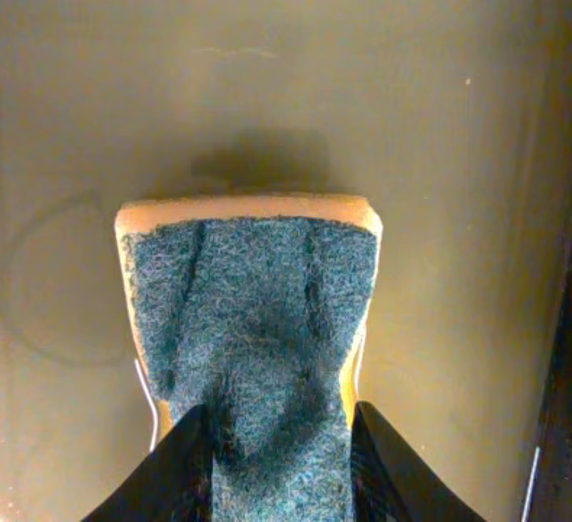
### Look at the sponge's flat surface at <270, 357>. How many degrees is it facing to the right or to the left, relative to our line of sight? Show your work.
Normal (right, down, forward): [0.03, 0.10, -0.99]
Result: 0°.

